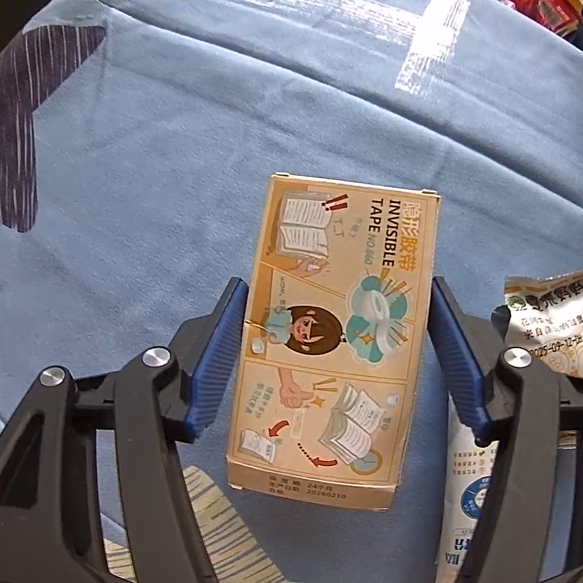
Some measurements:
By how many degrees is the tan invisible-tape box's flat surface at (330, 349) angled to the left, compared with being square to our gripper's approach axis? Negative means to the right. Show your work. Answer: Normal (right, down, forward): x=-0.17, y=-0.09, z=-0.98
Fingers: x=0.10, y=-0.50, z=0.86
Result: 5
